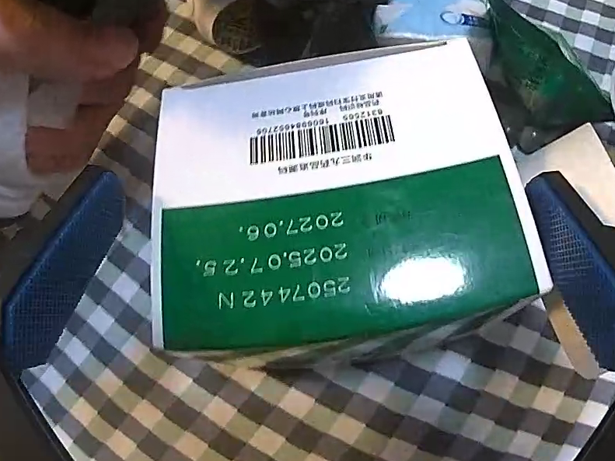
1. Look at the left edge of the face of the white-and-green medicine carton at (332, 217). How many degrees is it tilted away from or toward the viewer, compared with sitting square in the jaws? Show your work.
Normal (right, down, forward): [-0.15, -0.28, -0.95]
Line between the fingertips: [1.00, 0.01, -0.03]
Result: away from the viewer by 7°
